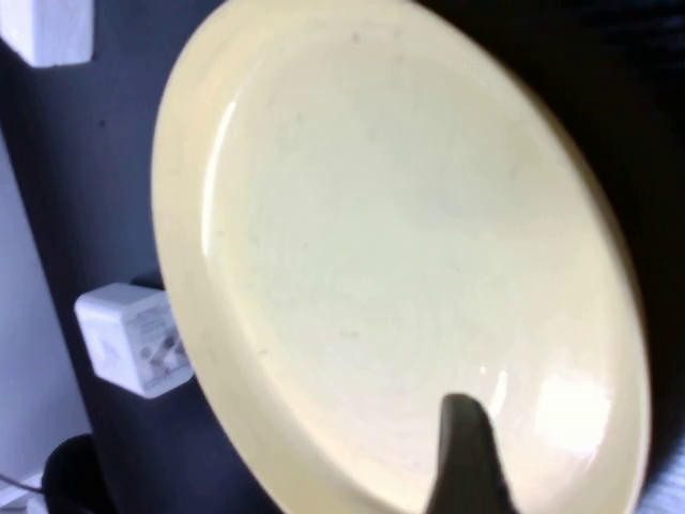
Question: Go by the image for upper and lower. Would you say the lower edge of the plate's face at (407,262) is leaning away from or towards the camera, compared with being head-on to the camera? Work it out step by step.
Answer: Normal (right, down, forward): (-0.69, 0.32, -0.65)
Result: away

